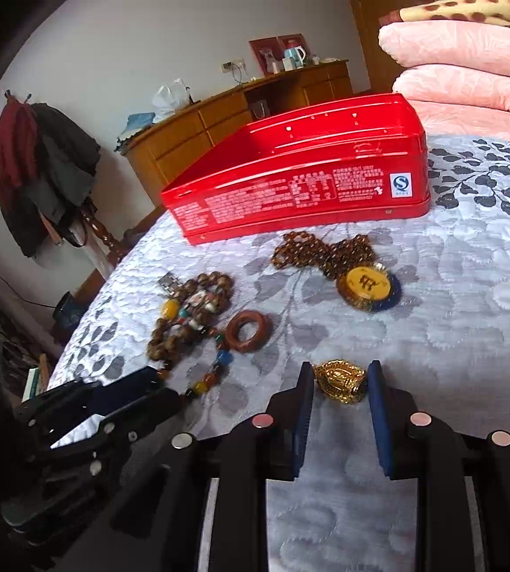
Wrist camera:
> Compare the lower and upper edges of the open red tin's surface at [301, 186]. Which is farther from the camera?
Lower.
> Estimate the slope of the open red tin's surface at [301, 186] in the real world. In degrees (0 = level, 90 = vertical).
89°.
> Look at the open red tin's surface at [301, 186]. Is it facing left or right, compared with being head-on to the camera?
Left.
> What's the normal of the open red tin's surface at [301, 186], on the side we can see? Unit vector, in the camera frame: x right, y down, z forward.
[-0.32, 0.74, -0.59]
